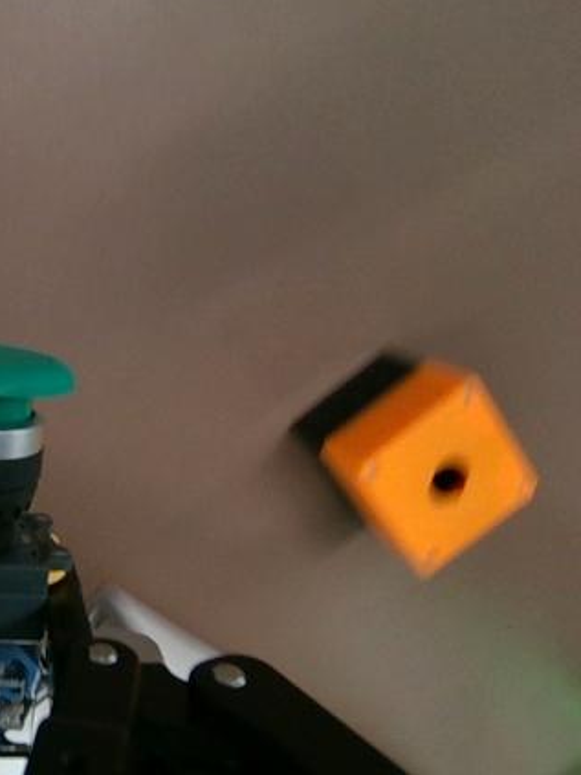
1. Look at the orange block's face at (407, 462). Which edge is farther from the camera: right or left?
right
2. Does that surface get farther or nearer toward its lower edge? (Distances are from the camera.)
farther
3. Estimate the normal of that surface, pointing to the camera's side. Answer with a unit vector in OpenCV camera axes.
x=0.49, y=0.29, z=-0.82
